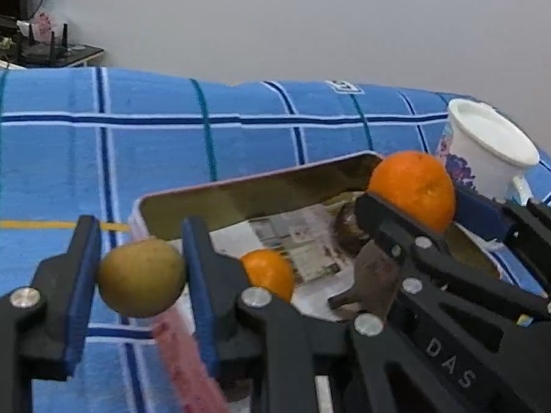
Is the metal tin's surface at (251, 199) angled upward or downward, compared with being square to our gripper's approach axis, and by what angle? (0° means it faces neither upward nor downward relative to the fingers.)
Down by 20°.
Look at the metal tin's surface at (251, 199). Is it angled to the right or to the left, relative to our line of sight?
Right.
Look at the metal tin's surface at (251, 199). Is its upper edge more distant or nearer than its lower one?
Nearer.
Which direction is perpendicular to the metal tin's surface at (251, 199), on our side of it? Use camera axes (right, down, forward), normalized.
x=0.53, y=0.69, z=-0.50
